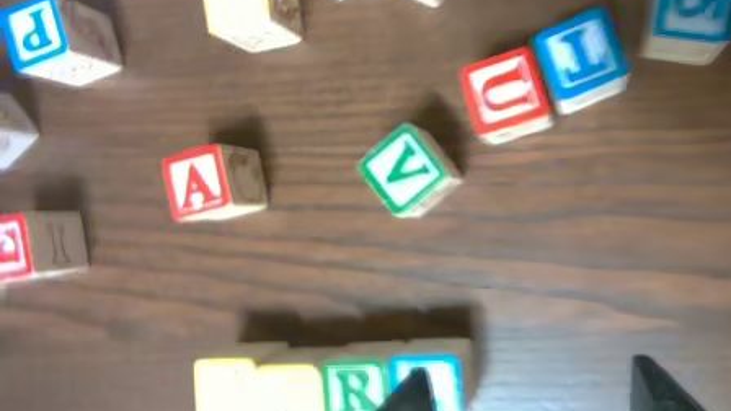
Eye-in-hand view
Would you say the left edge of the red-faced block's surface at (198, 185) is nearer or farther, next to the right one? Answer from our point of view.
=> farther
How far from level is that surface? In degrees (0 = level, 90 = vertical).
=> 1°
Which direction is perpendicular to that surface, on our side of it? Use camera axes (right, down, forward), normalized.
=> x=-0.39, y=-0.01, z=-0.92
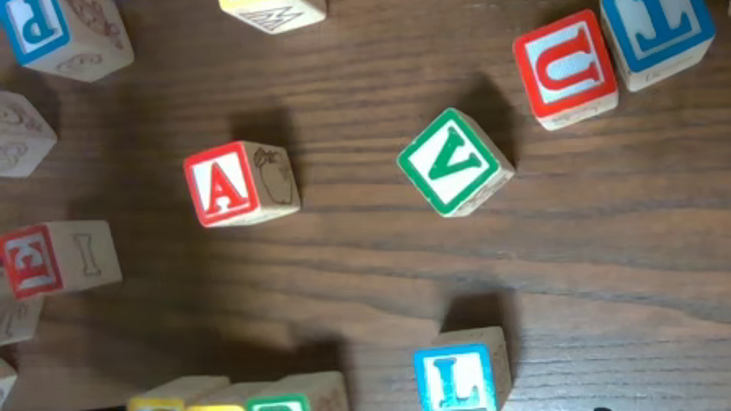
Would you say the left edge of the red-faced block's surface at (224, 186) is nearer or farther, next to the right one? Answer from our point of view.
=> farther
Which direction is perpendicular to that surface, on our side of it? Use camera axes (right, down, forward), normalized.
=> x=-0.45, y=0.01, z=-0.89
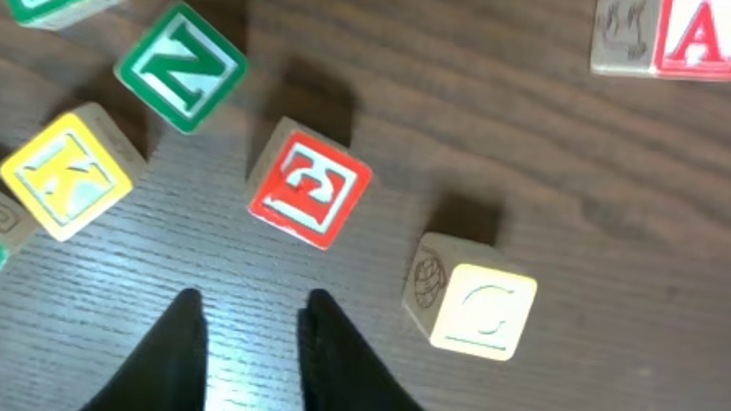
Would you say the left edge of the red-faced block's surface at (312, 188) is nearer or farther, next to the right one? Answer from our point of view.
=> nearer
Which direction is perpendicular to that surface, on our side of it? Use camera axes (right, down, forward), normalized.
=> x=0.25, y=0.28, z=-0.93
